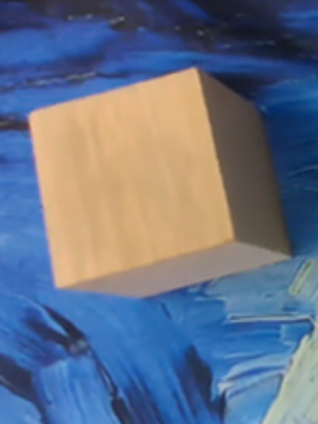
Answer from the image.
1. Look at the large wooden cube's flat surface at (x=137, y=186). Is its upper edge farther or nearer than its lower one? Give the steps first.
Normal (right, down, forward): (-0.40, -0.16, -0.90)
Result: Farther.
